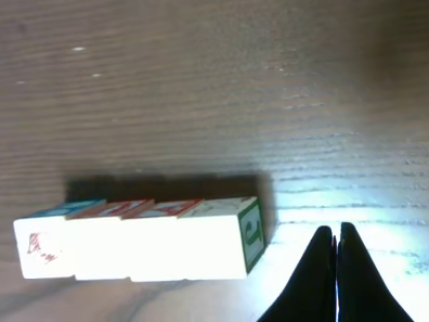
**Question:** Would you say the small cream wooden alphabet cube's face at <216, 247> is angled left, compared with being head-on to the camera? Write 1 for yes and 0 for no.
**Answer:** 1

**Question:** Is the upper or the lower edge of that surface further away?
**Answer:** Lower.

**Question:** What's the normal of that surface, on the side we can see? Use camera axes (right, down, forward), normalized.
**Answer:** (-0.44, 0.19, -0.88)

